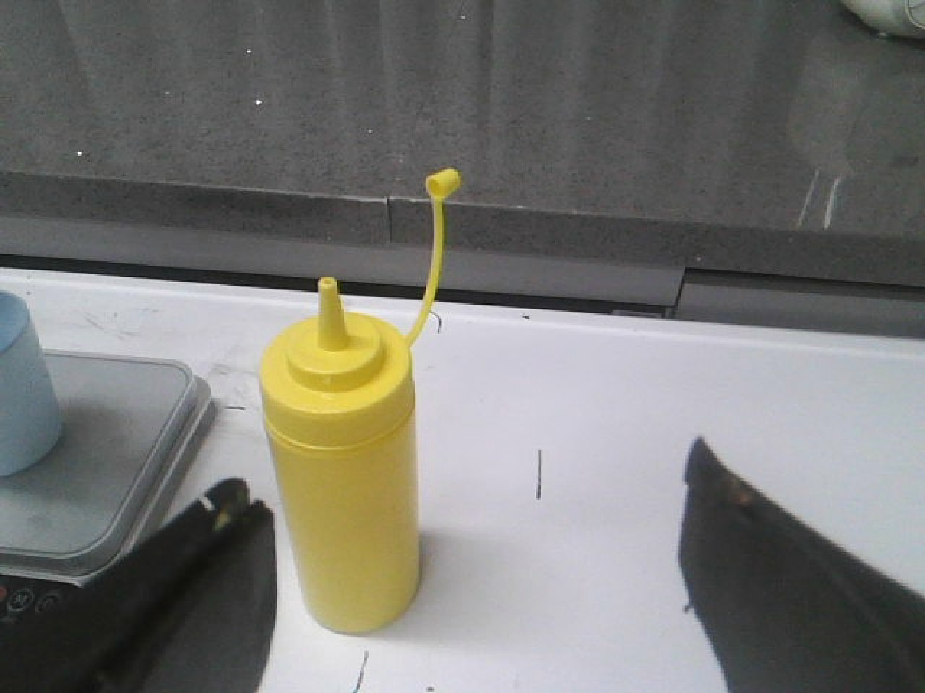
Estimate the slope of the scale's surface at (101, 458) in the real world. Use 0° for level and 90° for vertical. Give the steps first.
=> Normal (right, down, forward): x=0.06, y=-0.75, z=-0.66
Up: x=0.03, y=-0.75, z=-0.66
Result: 2°
